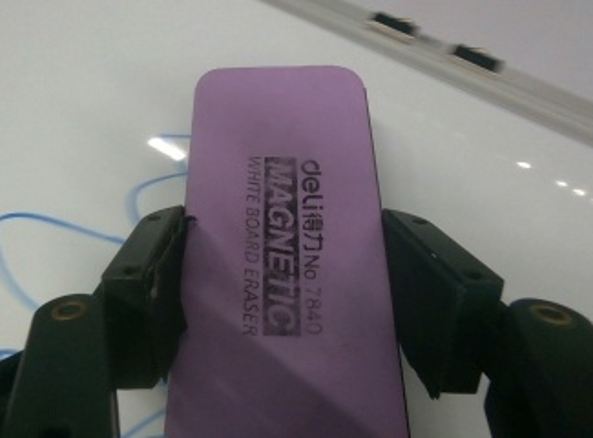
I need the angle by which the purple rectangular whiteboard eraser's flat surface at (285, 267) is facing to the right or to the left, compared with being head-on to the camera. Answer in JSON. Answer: {"direction": "right", "degrees": 3}
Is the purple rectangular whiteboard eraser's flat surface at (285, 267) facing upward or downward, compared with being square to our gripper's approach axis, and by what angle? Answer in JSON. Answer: {"direction": "up", "degrees": 38}
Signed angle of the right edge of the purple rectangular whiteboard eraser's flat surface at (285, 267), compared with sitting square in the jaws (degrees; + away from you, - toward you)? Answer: -4
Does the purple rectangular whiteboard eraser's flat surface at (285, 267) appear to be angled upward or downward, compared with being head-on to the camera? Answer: up
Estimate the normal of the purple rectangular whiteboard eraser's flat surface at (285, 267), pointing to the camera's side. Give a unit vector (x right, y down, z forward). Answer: [0.07, -0.34, -0.94]
